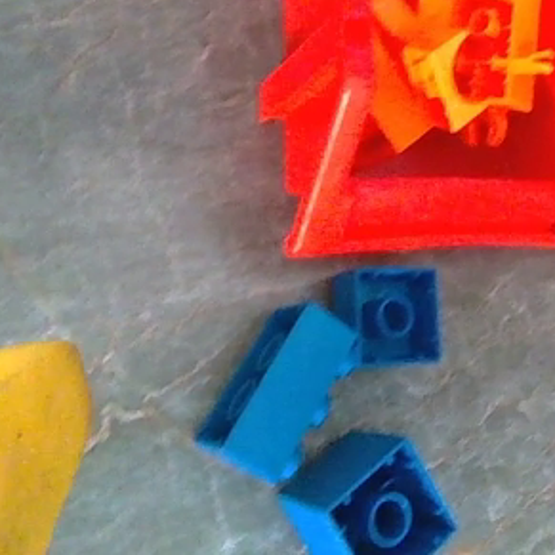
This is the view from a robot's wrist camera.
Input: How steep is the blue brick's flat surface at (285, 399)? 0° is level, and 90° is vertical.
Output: 0 degrees
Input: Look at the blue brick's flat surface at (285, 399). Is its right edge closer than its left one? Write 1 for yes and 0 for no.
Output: 0
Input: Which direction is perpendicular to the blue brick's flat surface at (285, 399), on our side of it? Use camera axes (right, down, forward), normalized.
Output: x=0.33, y=-0.10, z=-0.94
